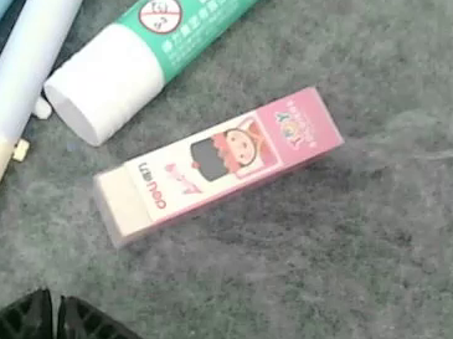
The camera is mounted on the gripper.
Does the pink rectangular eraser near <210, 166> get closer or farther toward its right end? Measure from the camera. farther
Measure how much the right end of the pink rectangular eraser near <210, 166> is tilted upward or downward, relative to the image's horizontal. 22° up
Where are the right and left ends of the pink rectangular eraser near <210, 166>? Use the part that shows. <333, 117> and <99, 211>
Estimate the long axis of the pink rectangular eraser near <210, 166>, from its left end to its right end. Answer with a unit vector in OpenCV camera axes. x=0.85, y=-0.34, z=0.41
